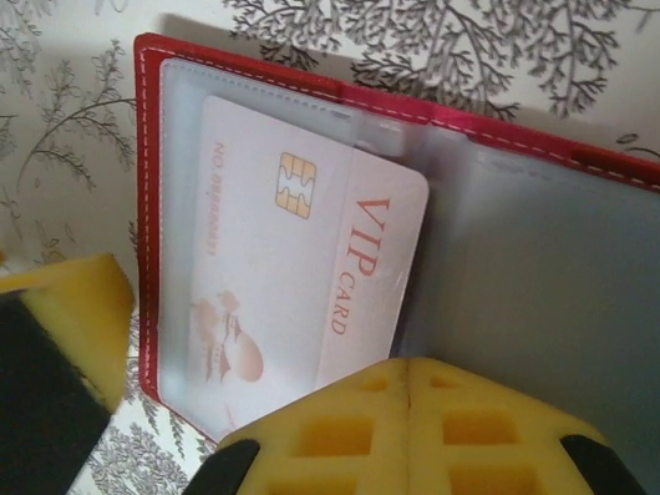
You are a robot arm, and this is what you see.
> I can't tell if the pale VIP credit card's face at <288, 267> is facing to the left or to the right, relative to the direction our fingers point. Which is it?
To the left
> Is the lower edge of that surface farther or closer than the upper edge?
Farther
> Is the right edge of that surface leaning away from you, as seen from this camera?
No
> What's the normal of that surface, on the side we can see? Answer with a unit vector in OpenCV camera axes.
(-0.61, 0.28, -0.74)
